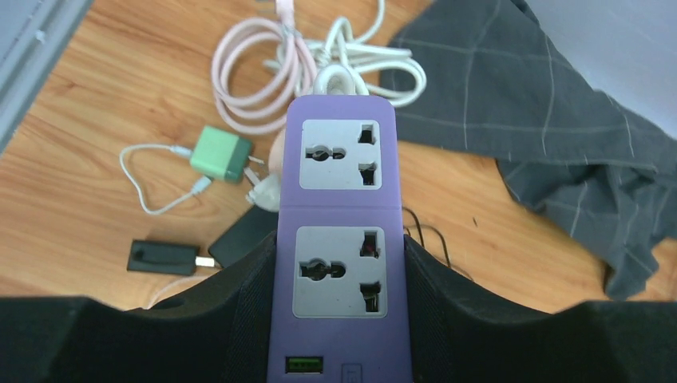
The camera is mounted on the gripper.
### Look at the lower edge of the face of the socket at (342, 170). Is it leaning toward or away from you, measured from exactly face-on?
Toward.

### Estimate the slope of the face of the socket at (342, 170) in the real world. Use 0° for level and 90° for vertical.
22 deg.

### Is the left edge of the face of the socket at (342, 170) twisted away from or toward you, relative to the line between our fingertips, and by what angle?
0 deg.

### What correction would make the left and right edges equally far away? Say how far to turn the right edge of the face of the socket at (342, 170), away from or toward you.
Turn it 1 deg away from me.

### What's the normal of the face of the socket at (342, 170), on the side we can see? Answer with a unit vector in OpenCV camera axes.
(-0.03, -0.38, -0.93)

